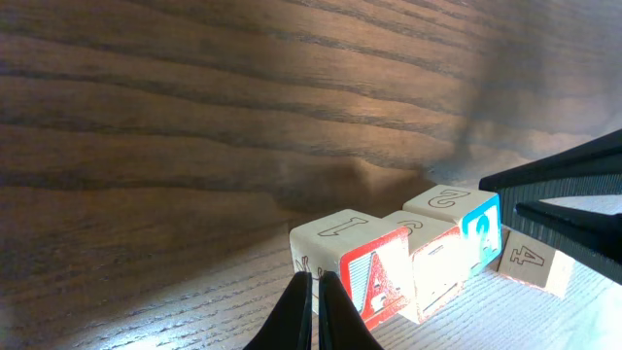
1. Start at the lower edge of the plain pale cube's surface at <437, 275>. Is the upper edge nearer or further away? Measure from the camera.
Nearer.
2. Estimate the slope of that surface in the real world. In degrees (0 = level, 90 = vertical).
2 degrees.
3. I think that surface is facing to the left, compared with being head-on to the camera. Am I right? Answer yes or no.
No.
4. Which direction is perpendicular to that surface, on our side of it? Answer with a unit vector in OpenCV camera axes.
(0.52, 0.13, -0.84)
